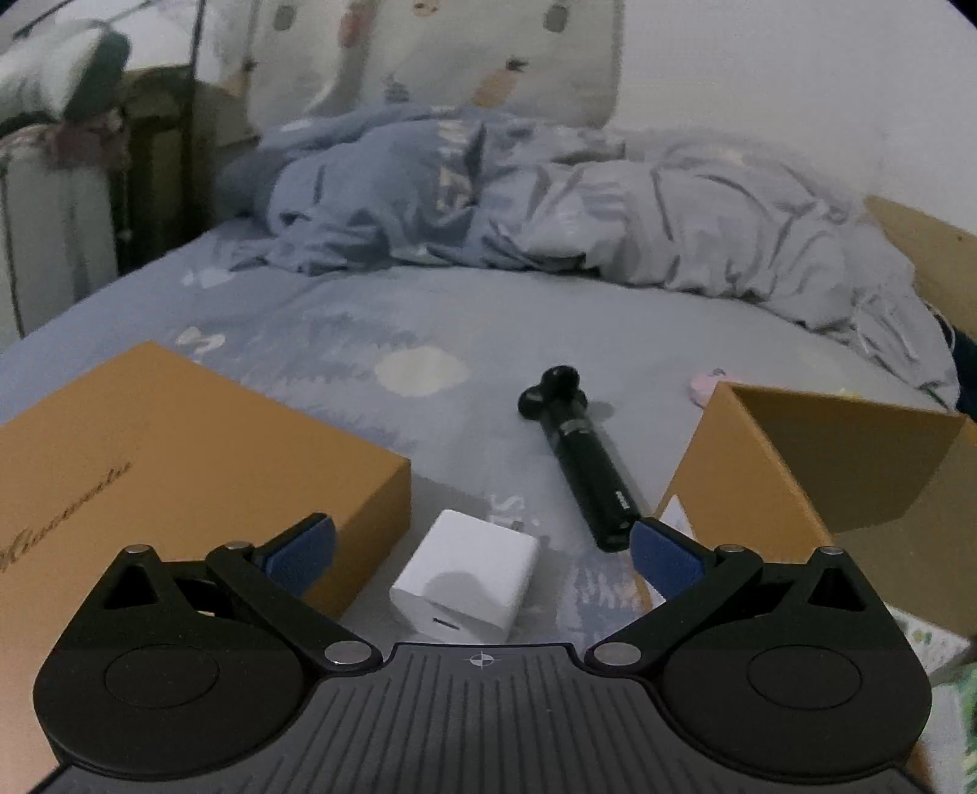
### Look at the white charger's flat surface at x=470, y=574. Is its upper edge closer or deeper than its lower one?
deeper

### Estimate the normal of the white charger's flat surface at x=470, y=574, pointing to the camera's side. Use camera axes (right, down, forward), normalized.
[0.09, -0.84, -0.54]

